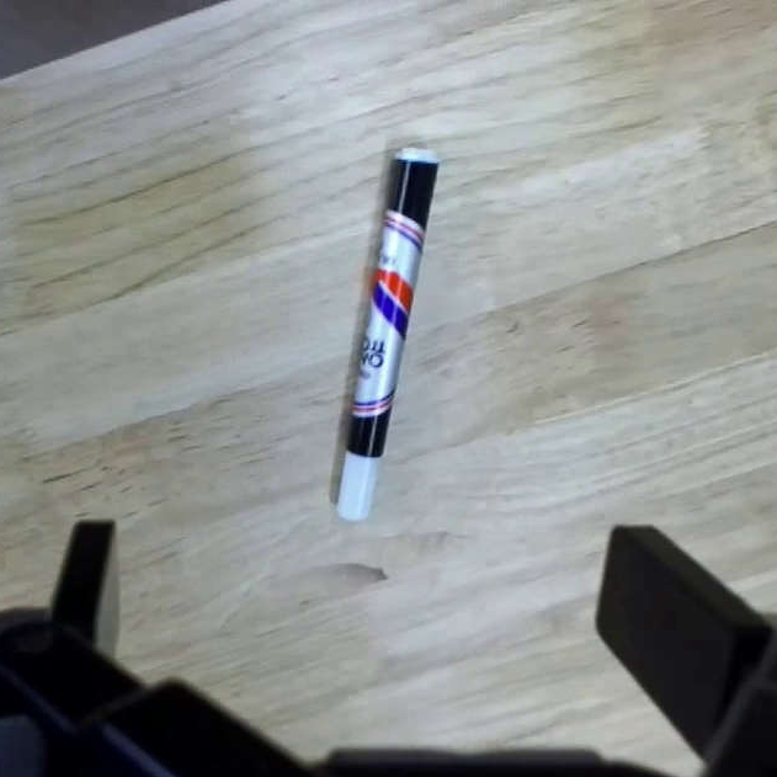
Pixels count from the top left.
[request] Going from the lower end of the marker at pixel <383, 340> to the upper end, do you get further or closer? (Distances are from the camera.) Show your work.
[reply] Ends: upper <419, 149>; lower <350, 520>
Axis, lower to upper (right, down, forward): (0.17, -0.96, -0.23)
Result: closer
